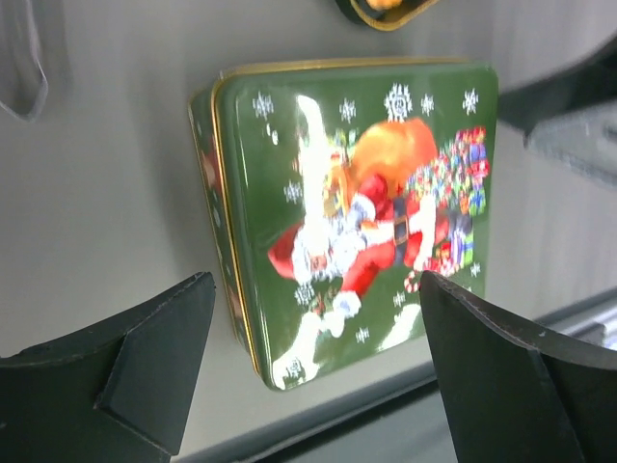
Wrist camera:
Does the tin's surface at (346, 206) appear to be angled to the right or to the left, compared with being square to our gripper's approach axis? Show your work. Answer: Normal (right, down, forward): x=0.43, y=0.23, z=-0.87
Fingers: x=0.02, y=-0.76, z=0.65
Result: right
